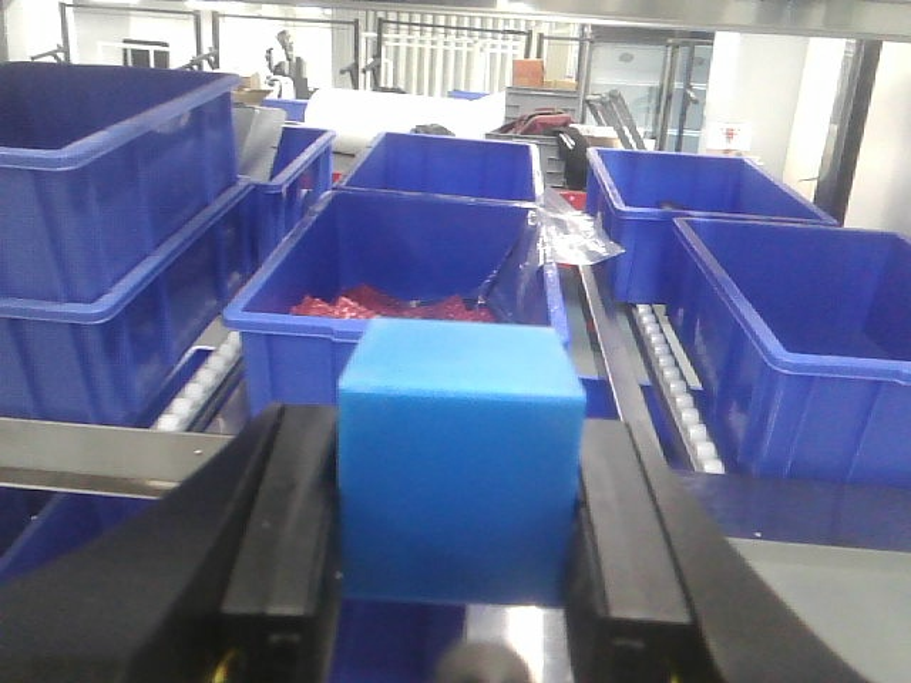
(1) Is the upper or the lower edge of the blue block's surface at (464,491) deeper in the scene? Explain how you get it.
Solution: Normal (right, down, forward): x=-0.02, y=0.49, z=-0.87
Result: the lower edge
